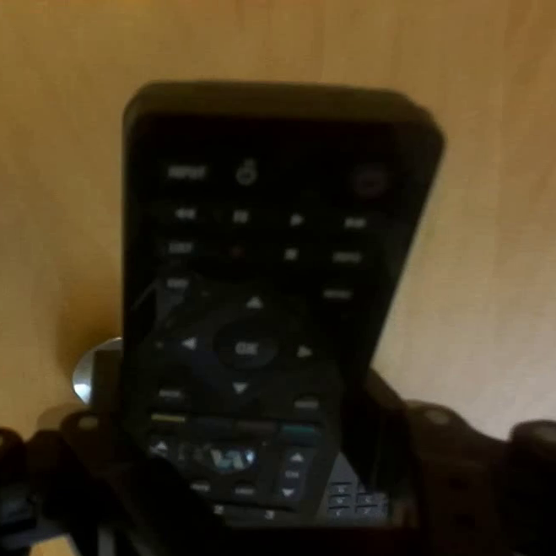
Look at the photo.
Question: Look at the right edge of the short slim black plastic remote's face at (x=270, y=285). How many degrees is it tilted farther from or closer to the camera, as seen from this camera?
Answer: farther from the camera by 9°

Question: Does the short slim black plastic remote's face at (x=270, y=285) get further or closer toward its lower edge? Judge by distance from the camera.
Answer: further

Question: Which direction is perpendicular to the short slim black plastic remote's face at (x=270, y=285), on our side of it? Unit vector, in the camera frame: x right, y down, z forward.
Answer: [0.14, 0.52, -0.84]

